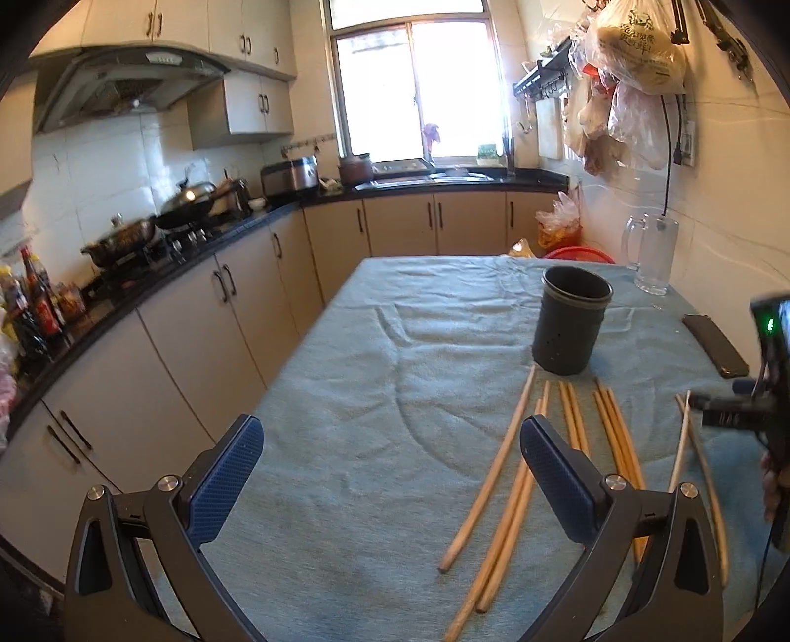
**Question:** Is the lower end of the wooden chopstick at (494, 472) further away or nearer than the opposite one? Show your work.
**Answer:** Ends: lower (441, 572); upper (535, 365)
Axis, upper to lower (right, down, forward): x=-0.53, y=0.46, z=-0.71
Result: nearer

